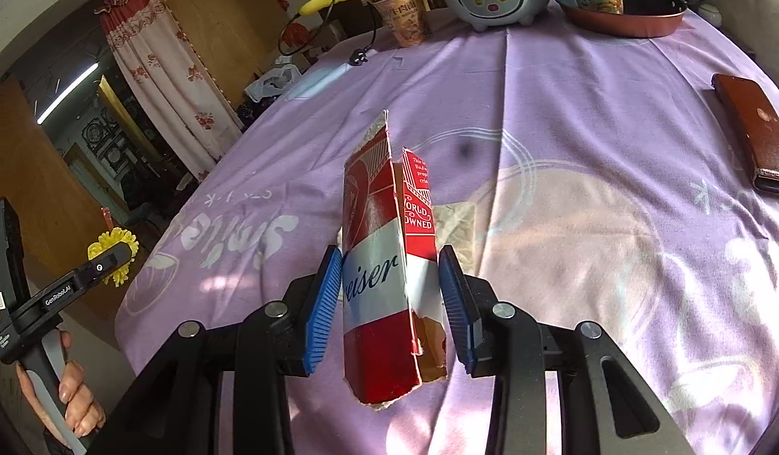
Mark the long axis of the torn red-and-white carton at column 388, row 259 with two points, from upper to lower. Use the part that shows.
column 377, row 111 and column 400, row 404
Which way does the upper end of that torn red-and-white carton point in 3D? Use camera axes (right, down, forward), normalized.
x=-0.07, y=-0.87, z=0.49
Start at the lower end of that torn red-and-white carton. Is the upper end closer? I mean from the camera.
no
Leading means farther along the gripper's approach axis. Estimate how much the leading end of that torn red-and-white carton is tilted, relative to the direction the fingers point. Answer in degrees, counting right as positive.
-6
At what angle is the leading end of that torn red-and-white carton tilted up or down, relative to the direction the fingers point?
up by 36°
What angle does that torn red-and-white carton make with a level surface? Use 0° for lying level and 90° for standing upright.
11°
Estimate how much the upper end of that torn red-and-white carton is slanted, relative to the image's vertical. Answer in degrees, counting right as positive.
-5
